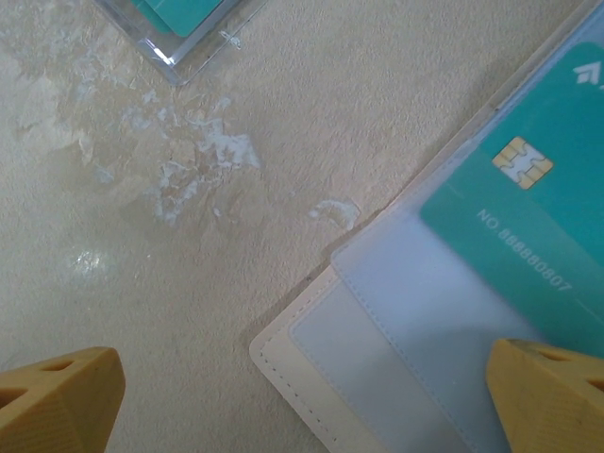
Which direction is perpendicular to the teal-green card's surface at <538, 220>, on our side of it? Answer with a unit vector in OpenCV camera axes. (-0.34, -0.12, -0.93)
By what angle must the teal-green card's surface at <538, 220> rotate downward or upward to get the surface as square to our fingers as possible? Turn it 33 deg down.
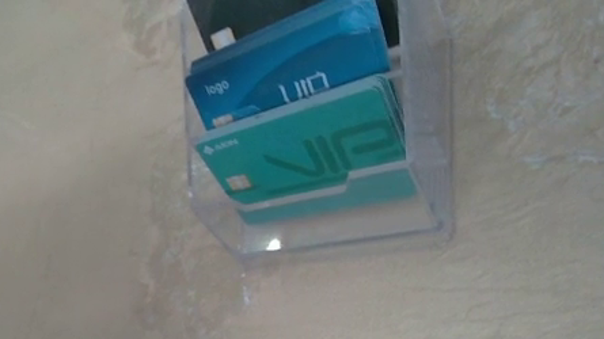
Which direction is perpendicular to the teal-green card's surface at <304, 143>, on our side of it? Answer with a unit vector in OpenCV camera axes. (-0.24, 0.61, -0.75)
